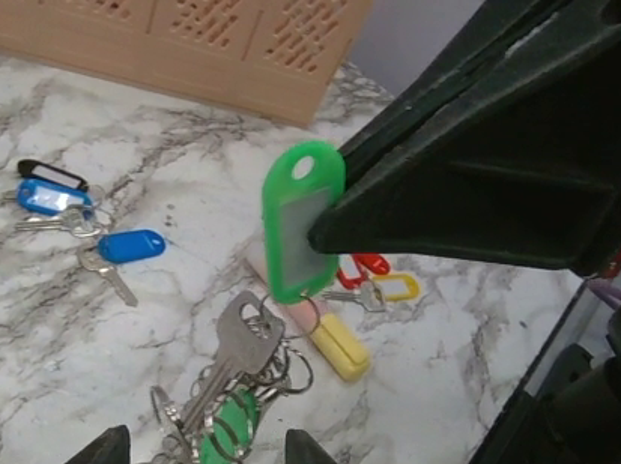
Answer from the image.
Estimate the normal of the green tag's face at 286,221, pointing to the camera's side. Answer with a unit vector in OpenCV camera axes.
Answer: [0.53, 0.53, -0.67]
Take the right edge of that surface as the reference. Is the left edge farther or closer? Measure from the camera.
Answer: Closer.
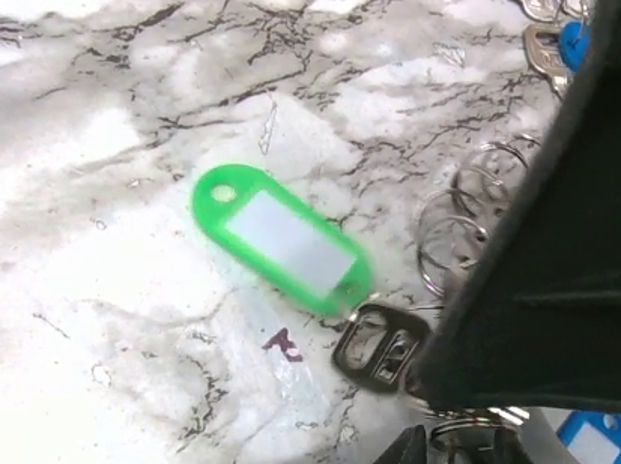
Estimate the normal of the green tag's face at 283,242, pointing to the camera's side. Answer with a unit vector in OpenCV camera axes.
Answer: [0.19, -0.43, -0.88]
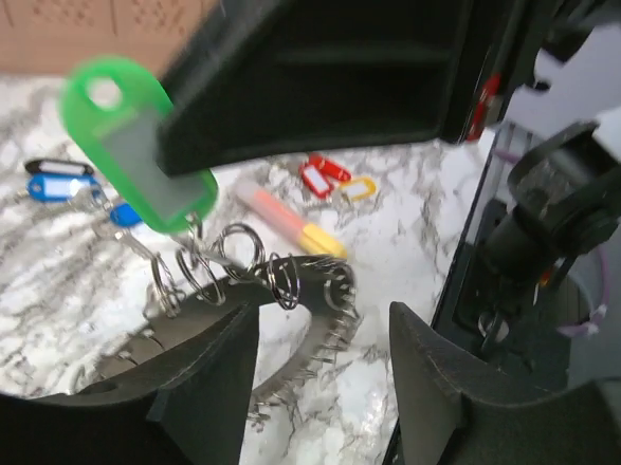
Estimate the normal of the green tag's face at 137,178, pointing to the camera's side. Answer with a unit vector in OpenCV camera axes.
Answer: [0.60, 0.54, -0.59]
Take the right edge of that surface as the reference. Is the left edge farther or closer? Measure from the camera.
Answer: Closer.
